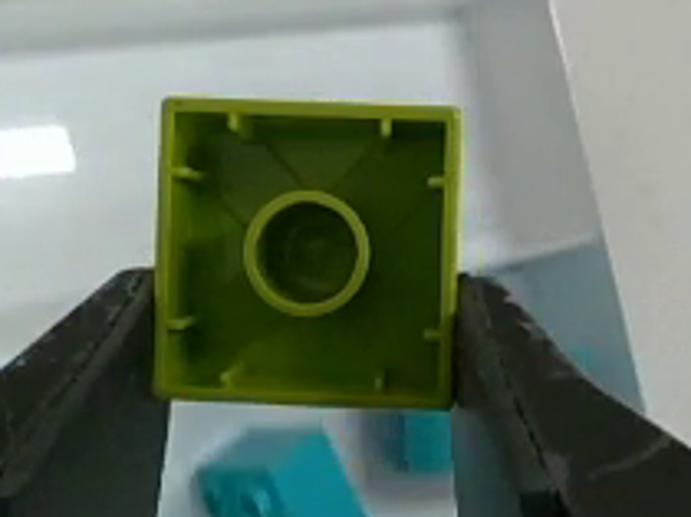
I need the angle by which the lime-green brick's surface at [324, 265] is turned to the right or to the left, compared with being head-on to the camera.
7 degrees left
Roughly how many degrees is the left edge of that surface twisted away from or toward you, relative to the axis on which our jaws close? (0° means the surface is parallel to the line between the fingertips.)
5 degrees away
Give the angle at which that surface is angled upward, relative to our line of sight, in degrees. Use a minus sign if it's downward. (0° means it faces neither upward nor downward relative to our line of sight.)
1
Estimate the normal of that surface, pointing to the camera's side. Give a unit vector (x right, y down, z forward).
(-0.11, -0.02, -0.99)
